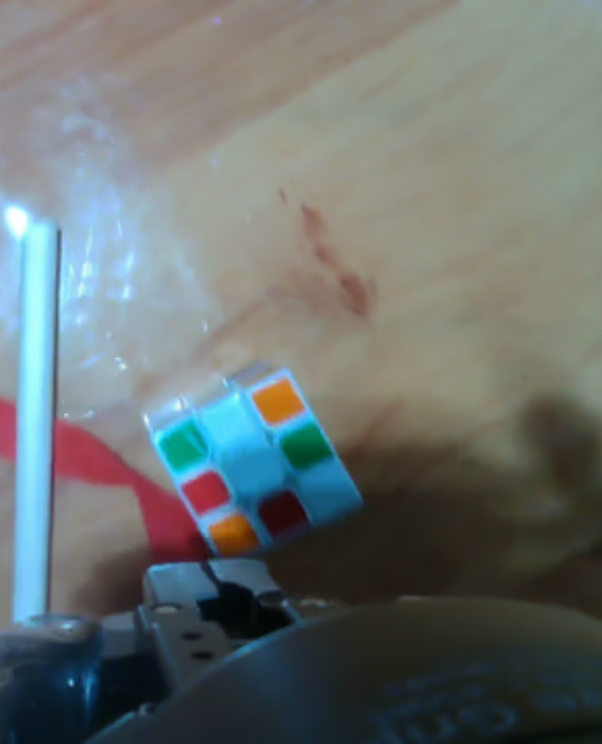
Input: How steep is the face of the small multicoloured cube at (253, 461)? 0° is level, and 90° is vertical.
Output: 2°
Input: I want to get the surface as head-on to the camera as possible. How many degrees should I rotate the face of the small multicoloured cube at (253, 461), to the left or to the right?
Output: turn it 6° left
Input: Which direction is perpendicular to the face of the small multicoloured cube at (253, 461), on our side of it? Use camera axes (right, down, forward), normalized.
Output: [0.16, 0.04, -0.99]
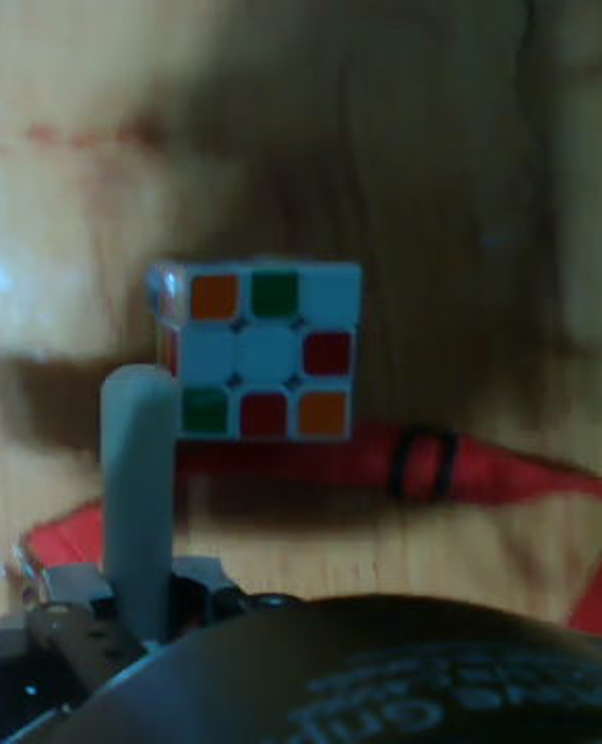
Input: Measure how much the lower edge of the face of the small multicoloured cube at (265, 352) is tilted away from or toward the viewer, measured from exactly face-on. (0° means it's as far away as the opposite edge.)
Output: 9° away
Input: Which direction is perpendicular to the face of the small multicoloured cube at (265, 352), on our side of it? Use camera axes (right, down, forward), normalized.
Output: [0.29, 0.18, -0.94]
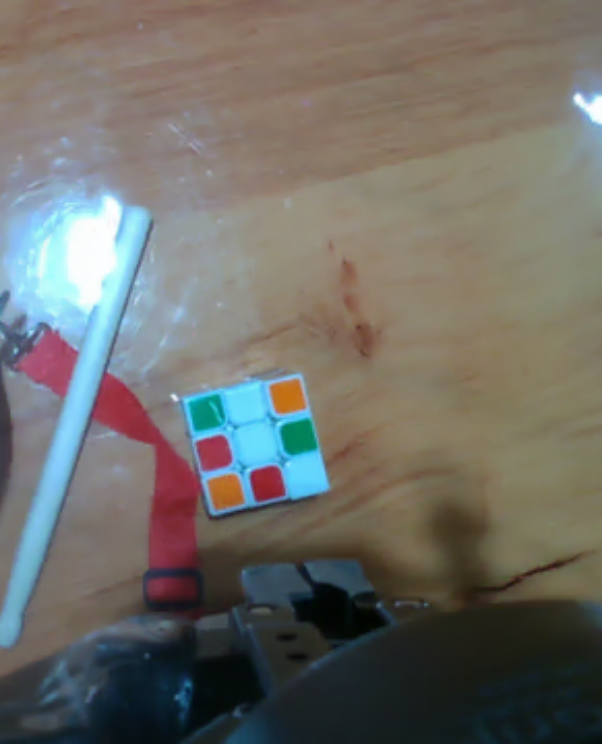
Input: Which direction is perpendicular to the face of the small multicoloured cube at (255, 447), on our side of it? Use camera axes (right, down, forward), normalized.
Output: [0.18, -0.07, -0.98]
